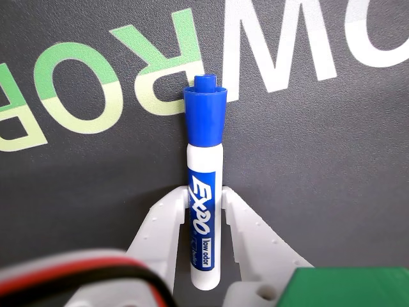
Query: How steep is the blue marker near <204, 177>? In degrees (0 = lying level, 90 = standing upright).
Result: 1°
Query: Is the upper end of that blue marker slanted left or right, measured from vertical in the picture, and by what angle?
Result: 0°
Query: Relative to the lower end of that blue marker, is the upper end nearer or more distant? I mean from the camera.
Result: nearer
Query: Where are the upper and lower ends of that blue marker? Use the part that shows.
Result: <204, 75> and <205, 290>
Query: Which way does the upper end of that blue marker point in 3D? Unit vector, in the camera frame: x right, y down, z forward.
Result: (0.00, -0.90, -0.43)
